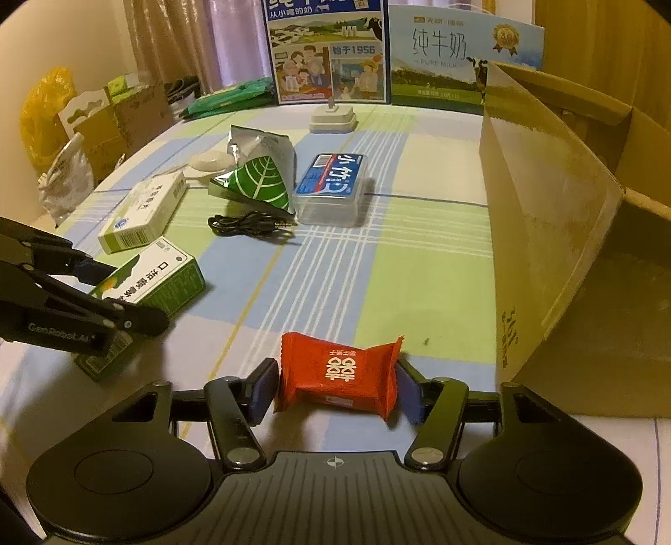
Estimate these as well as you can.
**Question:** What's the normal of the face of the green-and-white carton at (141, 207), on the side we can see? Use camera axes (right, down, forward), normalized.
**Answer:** [-0.06, -0.72, -0.69]

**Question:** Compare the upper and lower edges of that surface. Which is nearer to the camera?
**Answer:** the lower edge

